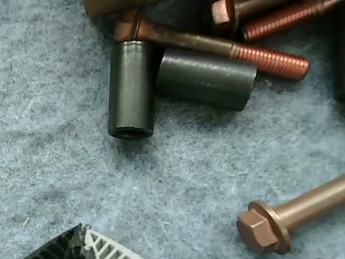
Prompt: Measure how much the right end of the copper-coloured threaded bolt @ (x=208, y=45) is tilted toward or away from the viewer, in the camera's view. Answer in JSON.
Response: {"direction": "away", "degrees": 5}

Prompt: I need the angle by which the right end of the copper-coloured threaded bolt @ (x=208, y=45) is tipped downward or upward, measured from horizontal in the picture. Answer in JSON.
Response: {"direction": "down", "degrees": 14}

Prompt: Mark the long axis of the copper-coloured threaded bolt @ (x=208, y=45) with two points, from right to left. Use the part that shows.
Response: (x=309, y=69) and (x=116, y=23)

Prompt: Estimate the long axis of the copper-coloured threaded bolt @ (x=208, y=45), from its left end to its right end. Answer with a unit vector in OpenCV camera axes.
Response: x=0.96, y=0.27, z=0.06

